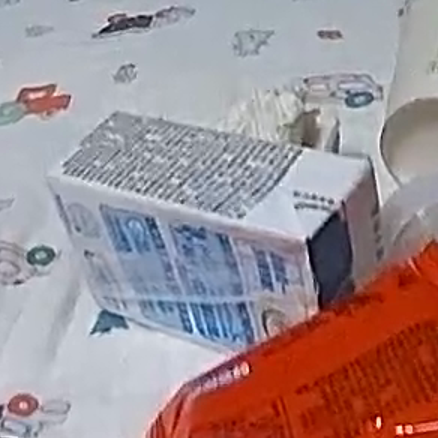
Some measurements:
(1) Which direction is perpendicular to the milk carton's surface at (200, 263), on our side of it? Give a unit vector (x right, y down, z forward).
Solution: [-0.55, 0.58, -0.60]
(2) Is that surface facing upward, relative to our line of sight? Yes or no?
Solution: No.
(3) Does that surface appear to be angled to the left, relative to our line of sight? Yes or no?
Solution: Yes.
